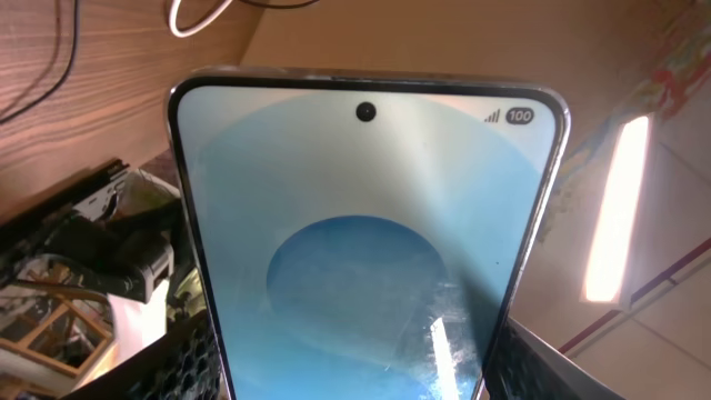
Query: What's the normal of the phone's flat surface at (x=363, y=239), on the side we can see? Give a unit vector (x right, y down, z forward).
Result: x=-0.02, y=0.43, z=-0.90
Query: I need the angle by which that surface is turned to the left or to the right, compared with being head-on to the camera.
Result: 0°
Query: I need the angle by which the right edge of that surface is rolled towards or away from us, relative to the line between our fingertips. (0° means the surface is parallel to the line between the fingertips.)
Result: Towards us by 1°
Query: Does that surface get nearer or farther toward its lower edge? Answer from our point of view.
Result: Farther
